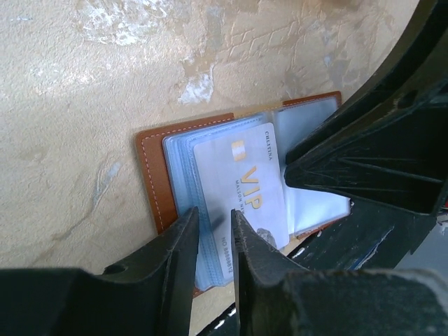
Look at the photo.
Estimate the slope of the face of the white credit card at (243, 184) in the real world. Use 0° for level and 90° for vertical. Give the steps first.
Normal (right, down, forward): [0.50, 0.13, -0.86]
Up: [0.51, 0.12, -0.85]
Result: 1 deg
